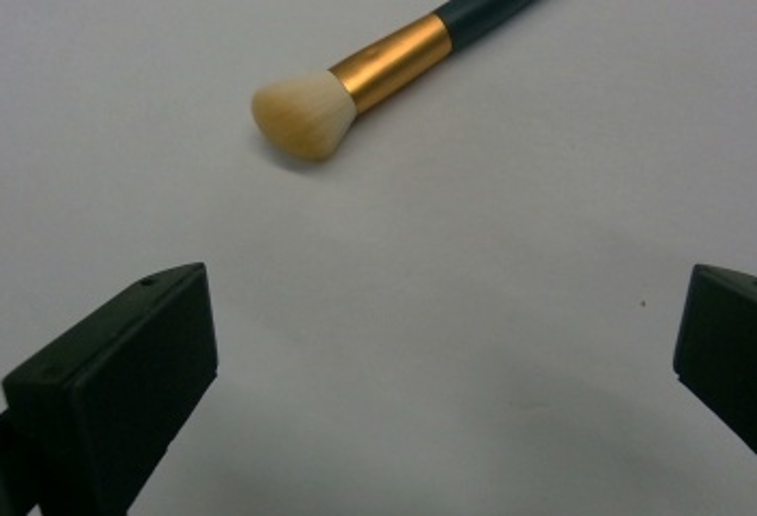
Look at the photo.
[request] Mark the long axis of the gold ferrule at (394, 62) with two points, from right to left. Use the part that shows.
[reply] (446, 30) and (343, 92)
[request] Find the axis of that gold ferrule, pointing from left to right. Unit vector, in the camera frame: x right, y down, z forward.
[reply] x=0.82, y=-0.56, z=0.13
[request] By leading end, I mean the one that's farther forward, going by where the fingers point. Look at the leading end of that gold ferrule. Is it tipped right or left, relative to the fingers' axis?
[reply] right
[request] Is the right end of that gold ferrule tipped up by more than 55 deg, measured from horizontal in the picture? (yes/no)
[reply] no
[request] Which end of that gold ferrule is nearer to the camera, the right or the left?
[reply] left
